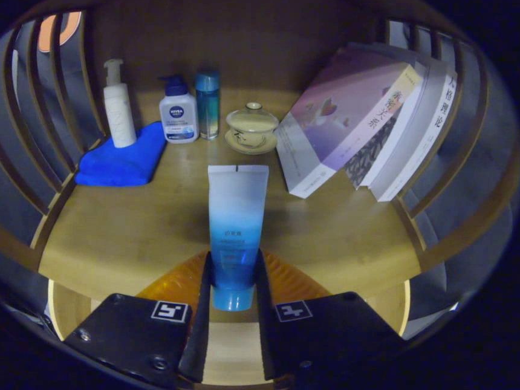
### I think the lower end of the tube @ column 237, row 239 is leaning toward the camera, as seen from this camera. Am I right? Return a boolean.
False

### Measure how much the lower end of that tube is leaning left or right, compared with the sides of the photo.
5° left.

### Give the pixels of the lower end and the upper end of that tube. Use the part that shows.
column 230, row 311 and column 243, row 164

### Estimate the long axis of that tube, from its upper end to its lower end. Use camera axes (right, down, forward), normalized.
(-0.08, 0.98, 0.16)

